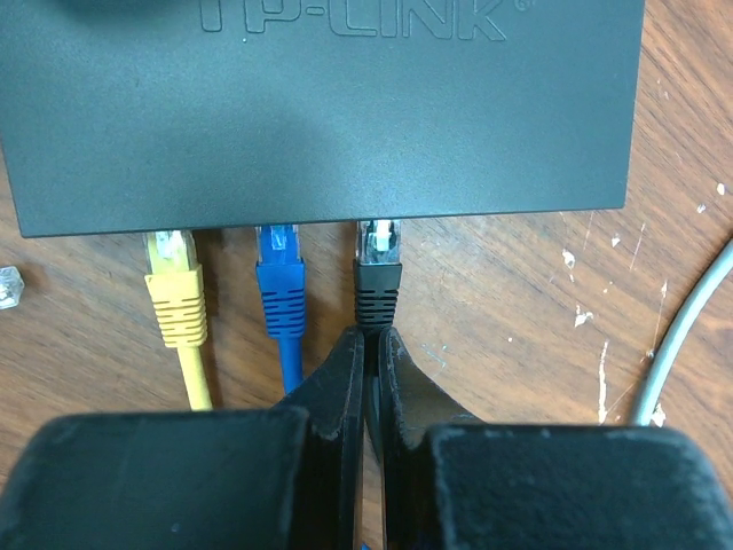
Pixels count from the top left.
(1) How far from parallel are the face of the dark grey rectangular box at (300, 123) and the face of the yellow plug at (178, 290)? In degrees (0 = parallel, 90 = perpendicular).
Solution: 7°
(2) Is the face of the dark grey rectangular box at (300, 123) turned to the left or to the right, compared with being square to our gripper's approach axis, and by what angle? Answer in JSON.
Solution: {"direction": "right", "degrees": 15}
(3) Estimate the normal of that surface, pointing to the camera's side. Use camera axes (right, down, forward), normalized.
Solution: [0.18, 0.20, -0.96]
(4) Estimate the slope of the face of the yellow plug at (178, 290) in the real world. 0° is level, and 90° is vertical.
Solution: 5°
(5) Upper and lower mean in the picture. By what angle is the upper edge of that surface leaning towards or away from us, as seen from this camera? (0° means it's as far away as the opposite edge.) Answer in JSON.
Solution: {"direction": "towards", "degrees": 20}
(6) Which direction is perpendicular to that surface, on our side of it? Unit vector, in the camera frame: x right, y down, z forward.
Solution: [0.22, 0.31, -0.92]
